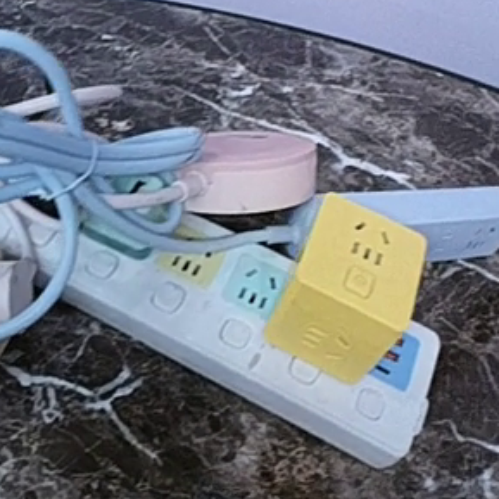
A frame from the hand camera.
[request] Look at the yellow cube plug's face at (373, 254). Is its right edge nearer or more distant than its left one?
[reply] More distant.
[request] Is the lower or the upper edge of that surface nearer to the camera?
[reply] Lower.
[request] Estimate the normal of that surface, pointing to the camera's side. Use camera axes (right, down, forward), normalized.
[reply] (0.22, -0.57, -0.79)
